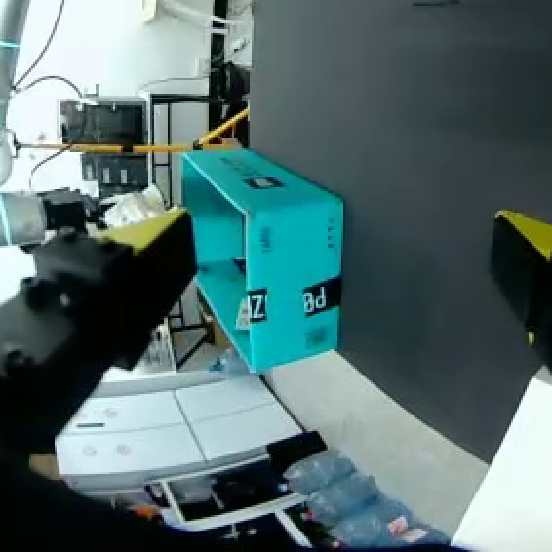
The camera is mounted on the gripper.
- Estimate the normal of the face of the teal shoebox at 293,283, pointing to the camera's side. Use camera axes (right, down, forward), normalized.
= [0.44, 0.42, -0.79]
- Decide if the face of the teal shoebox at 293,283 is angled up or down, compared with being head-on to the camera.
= down
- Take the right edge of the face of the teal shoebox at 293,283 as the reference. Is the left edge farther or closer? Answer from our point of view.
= closer
